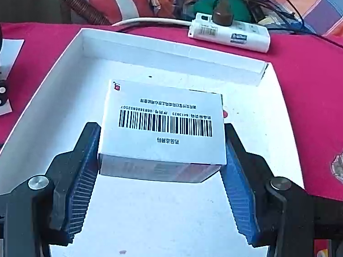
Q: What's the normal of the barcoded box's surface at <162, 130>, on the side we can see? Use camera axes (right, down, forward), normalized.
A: x=0.25, y=-0.30, z=-0.92
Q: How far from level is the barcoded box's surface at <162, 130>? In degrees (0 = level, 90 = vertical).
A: 22 degrees
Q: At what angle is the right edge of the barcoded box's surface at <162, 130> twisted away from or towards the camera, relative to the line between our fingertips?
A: away by 11 degrees
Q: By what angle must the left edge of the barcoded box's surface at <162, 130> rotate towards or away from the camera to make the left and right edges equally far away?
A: turn it away from the camera by 14 degrees
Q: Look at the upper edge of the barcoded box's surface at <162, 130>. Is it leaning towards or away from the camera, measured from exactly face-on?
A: away
